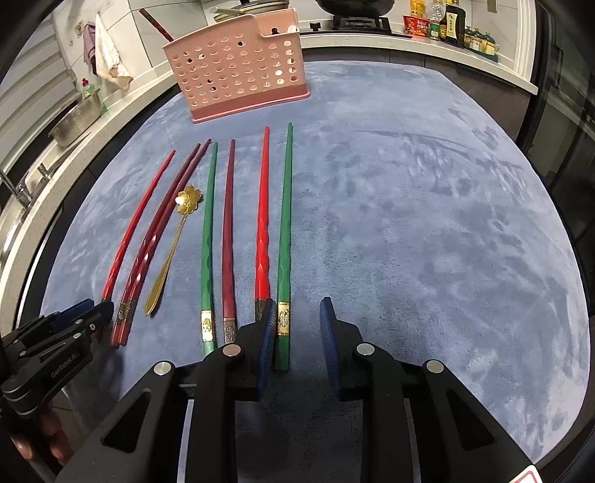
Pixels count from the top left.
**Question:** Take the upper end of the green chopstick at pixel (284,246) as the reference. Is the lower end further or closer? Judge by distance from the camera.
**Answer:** Closer

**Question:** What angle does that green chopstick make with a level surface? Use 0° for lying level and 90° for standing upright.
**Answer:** 1°

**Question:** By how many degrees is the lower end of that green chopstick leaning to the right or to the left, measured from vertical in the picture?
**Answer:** 2° left

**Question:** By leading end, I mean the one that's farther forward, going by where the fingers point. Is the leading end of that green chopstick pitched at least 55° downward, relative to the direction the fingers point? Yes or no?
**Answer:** No

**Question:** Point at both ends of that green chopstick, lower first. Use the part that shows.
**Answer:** (281,371) and (290,122)

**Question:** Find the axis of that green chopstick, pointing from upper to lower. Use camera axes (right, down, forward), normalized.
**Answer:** x=0.00, y=0.84, z=-0.55

